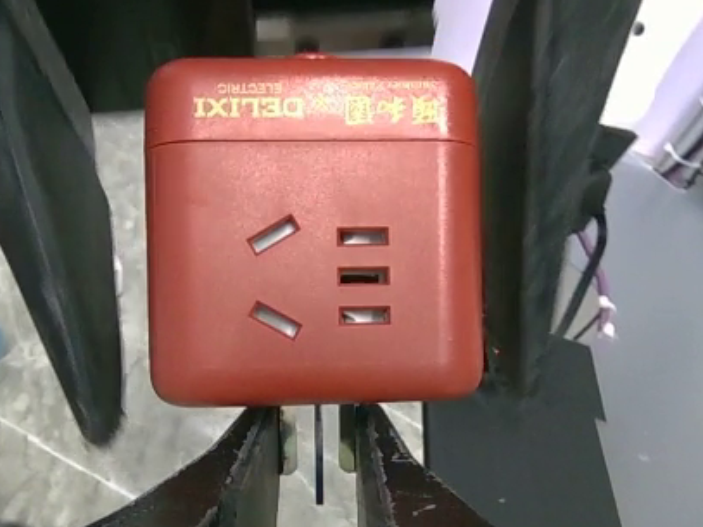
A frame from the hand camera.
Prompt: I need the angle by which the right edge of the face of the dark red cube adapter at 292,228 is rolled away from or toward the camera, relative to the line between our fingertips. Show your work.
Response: Normal (right, down, forward): x=0.05, y=-0.12, z=-0.99
Line between the fingertips: x=1.00, y=0.01, z=0.00
Result: 3° away.

